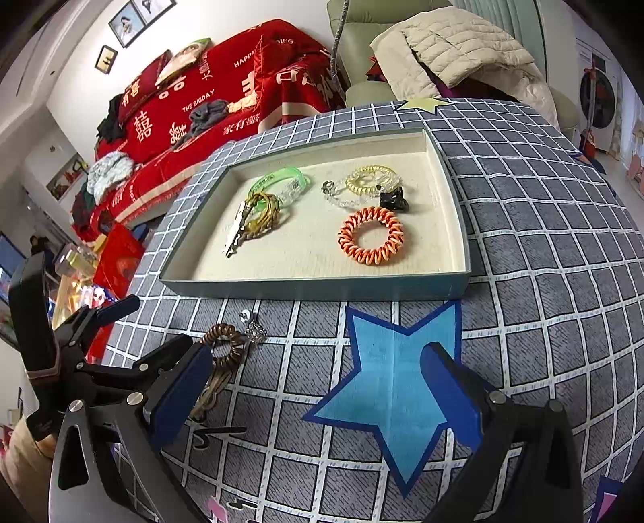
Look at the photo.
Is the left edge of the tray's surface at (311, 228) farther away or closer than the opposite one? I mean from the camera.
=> farther away
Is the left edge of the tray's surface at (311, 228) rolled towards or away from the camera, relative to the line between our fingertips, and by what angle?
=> away by 19°
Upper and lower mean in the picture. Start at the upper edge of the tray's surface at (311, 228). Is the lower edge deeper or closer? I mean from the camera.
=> closer
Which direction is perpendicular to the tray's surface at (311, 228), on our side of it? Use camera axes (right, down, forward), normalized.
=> [-0.29, -0.58, -0.76]
